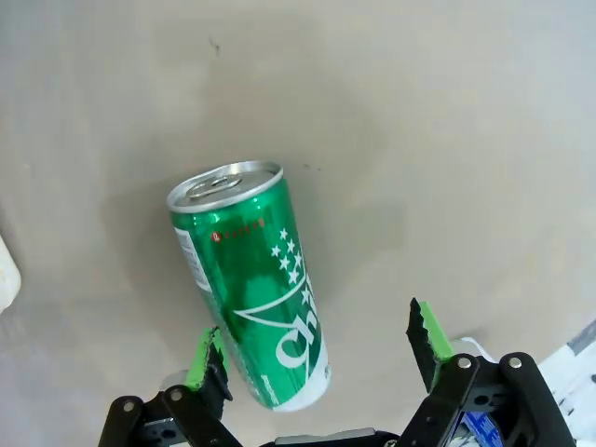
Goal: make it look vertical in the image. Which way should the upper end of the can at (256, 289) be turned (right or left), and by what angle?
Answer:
turn it right by 18 deg
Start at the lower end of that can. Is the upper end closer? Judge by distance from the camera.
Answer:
yes
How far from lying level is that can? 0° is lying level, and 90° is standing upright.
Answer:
4 deg
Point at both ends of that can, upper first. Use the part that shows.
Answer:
(220, 166) and (299, 409)
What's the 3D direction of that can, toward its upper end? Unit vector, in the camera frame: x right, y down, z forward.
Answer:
[-0.21, -0.91, -0.36]
